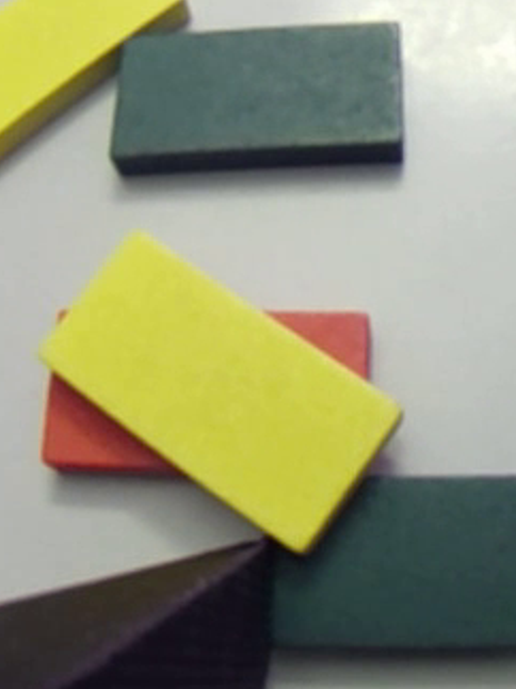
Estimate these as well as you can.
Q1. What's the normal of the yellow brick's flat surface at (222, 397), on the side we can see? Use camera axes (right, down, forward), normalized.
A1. x=-0.11, y=-0.31, z=-0.95

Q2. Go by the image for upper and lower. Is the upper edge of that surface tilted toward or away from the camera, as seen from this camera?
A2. away

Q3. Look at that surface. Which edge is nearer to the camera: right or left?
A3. right

